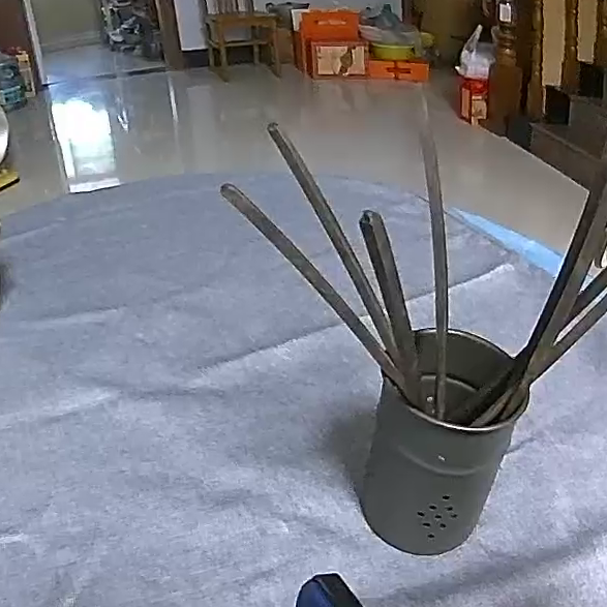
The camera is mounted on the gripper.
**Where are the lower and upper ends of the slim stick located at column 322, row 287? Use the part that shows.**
column 414, row 397 and column 224, row 183

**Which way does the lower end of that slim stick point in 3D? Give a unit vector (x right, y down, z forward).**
(0.62, 0.67, 0.41)

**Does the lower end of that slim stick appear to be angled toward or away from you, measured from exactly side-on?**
away

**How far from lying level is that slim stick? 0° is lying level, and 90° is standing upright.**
49°

